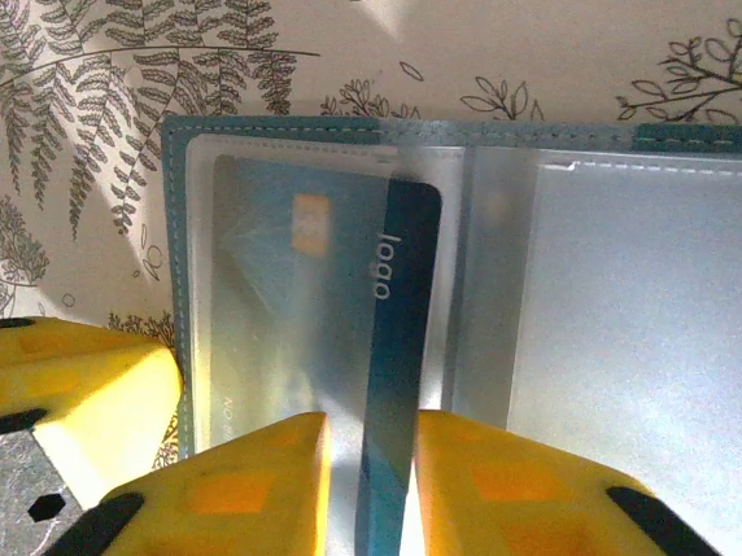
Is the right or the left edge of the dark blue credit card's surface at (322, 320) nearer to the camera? Right.
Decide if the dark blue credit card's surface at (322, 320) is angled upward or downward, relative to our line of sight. Down.
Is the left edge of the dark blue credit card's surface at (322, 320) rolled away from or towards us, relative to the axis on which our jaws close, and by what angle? Away by 33 deg.
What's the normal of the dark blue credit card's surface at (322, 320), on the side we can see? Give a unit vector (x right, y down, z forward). x=-0.53, y=0.18, z=-0.83
